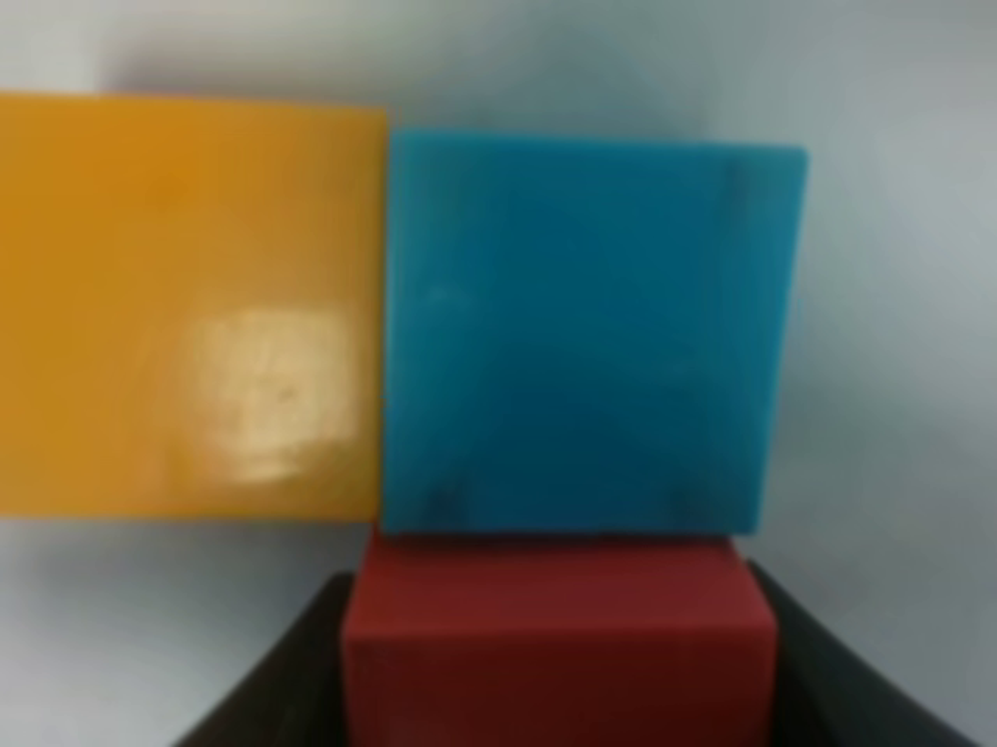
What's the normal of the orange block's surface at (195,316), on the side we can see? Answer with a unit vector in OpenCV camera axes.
[0.07, 0.15, -0.99]
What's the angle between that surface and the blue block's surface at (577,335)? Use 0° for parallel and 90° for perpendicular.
3 degrees
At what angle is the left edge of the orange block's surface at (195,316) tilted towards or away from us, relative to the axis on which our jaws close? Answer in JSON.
{"direction": "towards", "degrees": 3}
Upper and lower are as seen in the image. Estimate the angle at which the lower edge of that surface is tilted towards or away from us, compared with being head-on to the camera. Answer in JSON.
{"direction": "away", "degrees": 6}
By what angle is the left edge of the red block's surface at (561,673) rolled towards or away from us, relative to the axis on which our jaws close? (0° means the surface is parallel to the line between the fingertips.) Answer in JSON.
{"direction": "towards", "degrees": 1}
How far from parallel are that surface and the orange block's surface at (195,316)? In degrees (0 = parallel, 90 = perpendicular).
7 degrees
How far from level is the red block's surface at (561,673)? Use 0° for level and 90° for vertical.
5 degrees
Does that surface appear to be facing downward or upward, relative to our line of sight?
Down
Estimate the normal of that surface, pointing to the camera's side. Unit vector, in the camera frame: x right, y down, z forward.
[0.04, 0.27, -0.96]
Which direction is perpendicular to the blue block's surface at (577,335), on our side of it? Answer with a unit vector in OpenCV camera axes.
[0.06, 0.20, -0.98]
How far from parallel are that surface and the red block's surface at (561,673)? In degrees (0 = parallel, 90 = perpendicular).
4 degrees
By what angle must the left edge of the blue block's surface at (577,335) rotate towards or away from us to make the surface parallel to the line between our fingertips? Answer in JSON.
{"turn": "away", "degrees": 2}
